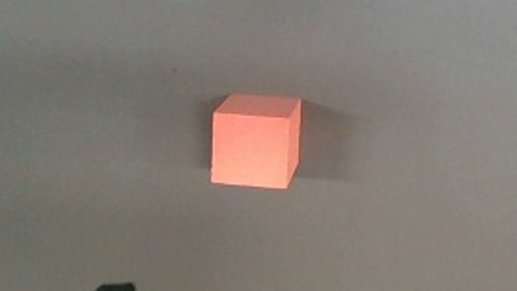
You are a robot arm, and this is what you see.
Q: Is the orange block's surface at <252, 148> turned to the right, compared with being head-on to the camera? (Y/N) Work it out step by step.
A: Normal (right, down, forward): (-0.19, 0.33, -0.93)
Result: N
